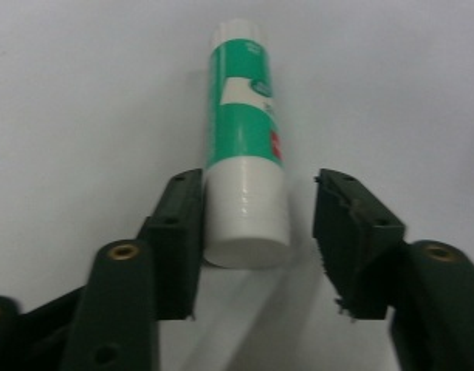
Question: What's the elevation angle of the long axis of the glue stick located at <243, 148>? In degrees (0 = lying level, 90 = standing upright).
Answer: 0°

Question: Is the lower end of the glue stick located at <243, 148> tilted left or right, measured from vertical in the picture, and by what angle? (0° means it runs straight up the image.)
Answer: right by 3°

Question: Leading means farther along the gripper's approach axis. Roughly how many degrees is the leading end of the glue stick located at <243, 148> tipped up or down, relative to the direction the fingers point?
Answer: up by 41°

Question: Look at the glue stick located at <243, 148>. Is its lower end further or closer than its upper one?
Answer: closer

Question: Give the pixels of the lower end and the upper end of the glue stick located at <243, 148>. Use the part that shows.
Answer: <250, 267> and <235, 19>

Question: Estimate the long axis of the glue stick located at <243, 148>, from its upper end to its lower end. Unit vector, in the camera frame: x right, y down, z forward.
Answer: (0.04, 0.86, -0.51)

